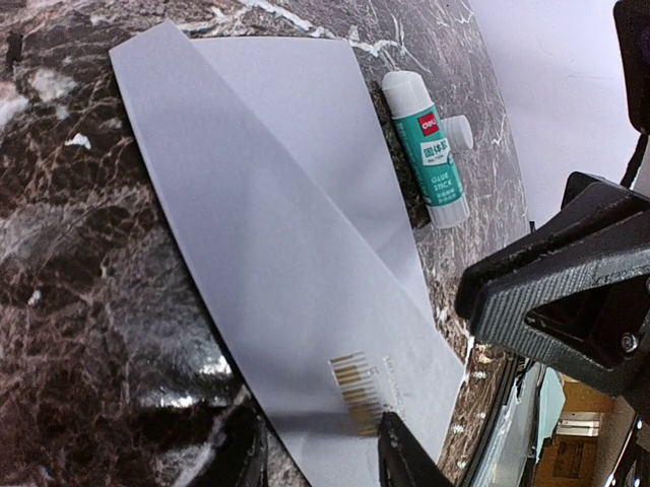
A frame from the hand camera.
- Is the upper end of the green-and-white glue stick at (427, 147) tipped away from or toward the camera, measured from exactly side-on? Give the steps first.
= Ends: upper (397, 69); lower (452, 227)
Axis, lower to upper (right, down, forward): (-0.40, -0.83, -0.39)
Result: Toward the camera
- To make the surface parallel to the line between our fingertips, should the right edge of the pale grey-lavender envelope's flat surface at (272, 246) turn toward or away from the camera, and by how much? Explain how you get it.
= Normal (right, down, forward): (0.72, -0.07, -0.69)
Line between the fingertips: (1.00, -0.02, 0.01)
Result: Turn it toward the camera by 46 deg
